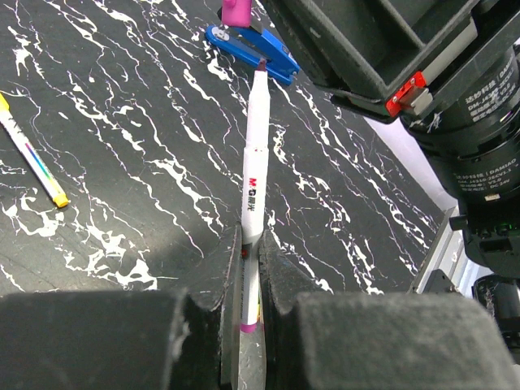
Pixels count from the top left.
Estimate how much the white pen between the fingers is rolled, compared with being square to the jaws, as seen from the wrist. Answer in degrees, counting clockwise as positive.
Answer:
3
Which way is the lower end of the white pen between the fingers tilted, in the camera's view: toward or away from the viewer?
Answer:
away
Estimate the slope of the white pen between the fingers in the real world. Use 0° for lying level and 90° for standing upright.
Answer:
44°
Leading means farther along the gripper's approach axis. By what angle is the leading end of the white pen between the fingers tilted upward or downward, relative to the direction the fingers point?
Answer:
61° up
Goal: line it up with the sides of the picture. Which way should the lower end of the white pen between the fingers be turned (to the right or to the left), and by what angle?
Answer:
turn it 3° right
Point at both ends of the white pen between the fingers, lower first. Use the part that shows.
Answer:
column 248, row 332 and column 260, row 59
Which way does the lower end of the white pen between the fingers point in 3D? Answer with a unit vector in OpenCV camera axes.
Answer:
x=-0.05, y=0.93, z=0.36
